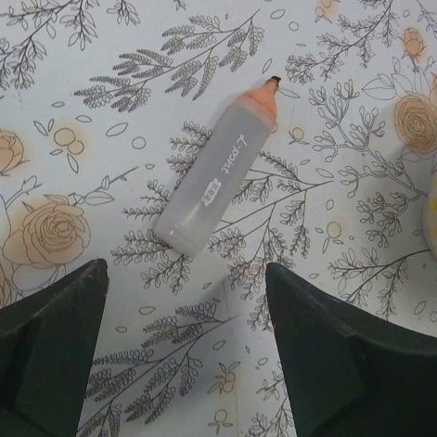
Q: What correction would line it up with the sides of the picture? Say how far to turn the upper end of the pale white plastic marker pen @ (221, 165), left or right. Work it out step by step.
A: Ends: upper (274, 74); lower (174, 248)
Result: turn it left by 30 deg
